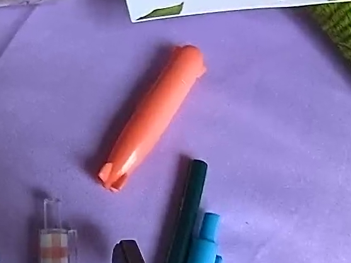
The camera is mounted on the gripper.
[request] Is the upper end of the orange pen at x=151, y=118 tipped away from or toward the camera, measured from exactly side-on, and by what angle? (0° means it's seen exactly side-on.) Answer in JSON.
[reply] {"direction": "away", "degrees": 21}
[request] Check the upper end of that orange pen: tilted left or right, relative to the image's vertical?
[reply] right
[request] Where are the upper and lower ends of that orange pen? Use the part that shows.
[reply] x=197, y=48 and x=104, y=187
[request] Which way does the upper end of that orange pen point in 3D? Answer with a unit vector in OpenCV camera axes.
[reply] (0.51, -0.78, 0.35)
